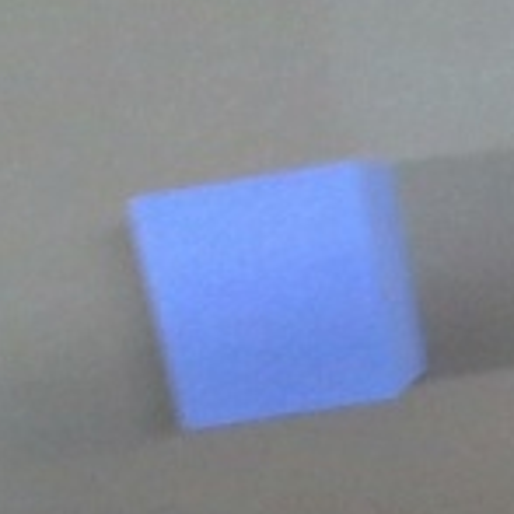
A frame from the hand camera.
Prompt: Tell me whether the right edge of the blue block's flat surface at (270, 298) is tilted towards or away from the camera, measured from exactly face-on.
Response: towards

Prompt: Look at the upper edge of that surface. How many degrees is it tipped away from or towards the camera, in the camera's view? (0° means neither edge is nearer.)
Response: 7 degrees towards

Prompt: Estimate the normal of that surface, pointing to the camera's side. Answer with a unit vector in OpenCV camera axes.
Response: x=-0.22, y=0.10, z=-0.97

